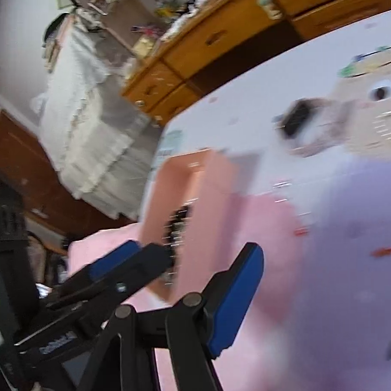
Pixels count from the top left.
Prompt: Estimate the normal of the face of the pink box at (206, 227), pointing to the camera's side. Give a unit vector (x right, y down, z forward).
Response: [0.53, 0.03, -0.85]

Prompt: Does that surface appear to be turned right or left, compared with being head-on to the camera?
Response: right

